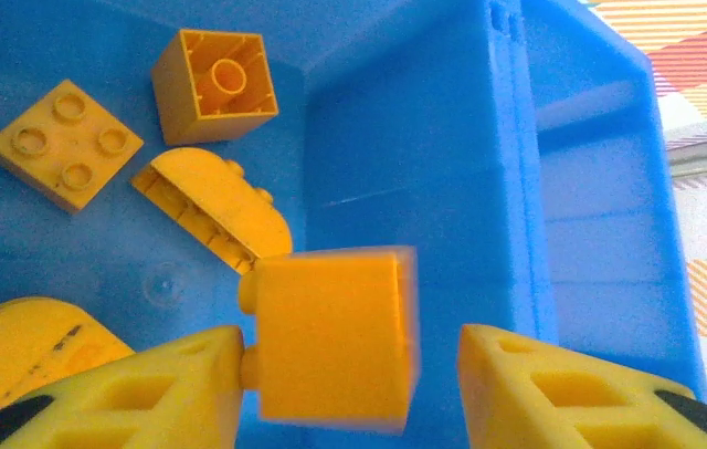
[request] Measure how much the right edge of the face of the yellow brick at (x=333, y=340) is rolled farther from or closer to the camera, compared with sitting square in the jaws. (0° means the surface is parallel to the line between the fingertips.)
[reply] closer to the camera by 7°
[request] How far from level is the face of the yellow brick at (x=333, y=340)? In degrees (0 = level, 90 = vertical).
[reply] 46°
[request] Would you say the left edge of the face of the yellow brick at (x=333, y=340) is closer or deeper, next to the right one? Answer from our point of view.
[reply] deeper
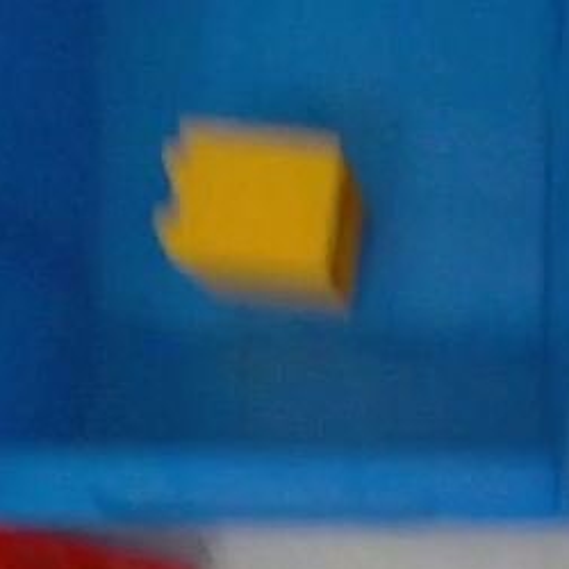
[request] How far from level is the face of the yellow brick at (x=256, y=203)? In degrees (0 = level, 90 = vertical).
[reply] 1°
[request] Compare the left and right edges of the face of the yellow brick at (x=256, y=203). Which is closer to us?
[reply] the right edge
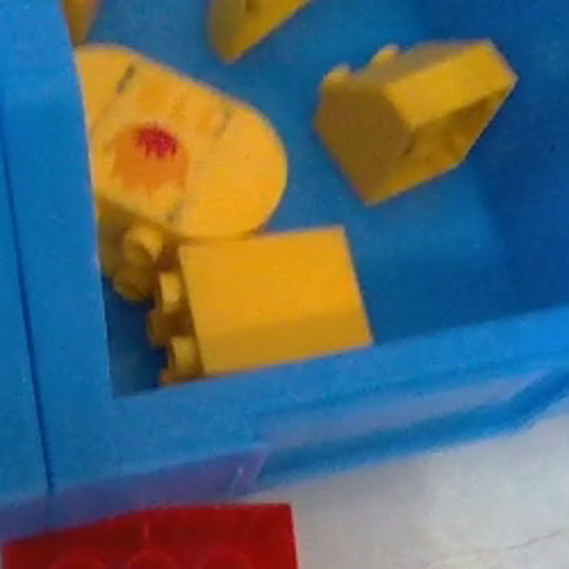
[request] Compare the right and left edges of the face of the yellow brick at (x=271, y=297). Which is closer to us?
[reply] the left edge
